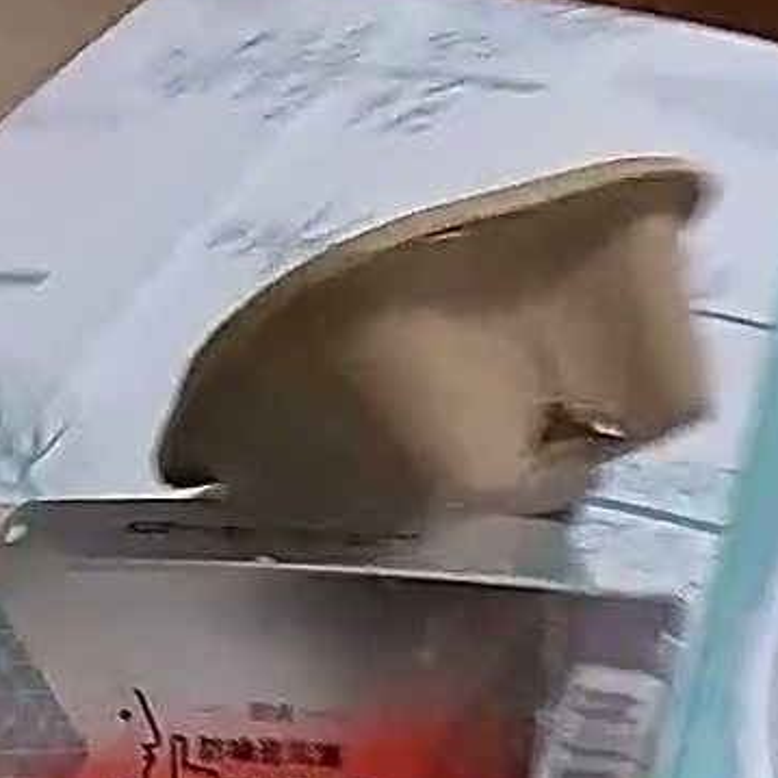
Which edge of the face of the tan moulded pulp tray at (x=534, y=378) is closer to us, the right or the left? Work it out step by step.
Normal (right, down, forward): (0.48, 0.00, -0.88)
Result: Left.
